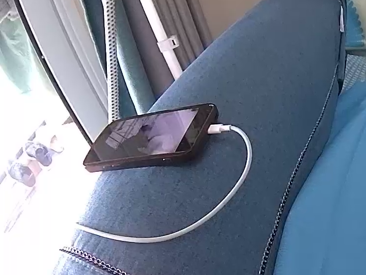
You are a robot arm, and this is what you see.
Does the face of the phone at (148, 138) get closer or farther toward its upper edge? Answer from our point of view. Farther.
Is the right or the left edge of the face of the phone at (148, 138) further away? Left.
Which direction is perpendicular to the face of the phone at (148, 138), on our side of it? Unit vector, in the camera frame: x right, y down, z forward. x=-0.41, y=-0.74, z=-0.53
